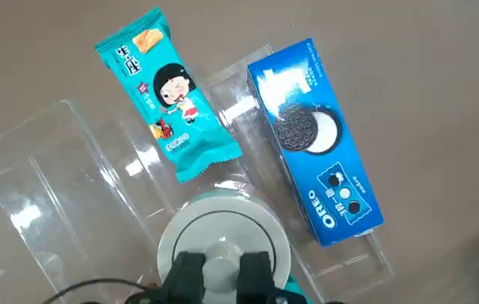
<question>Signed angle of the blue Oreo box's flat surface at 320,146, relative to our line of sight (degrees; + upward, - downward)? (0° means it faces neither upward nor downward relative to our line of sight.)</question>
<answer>2</answer>
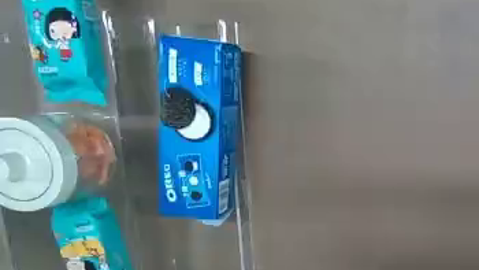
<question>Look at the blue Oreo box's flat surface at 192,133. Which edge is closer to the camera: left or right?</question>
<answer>right</answer>
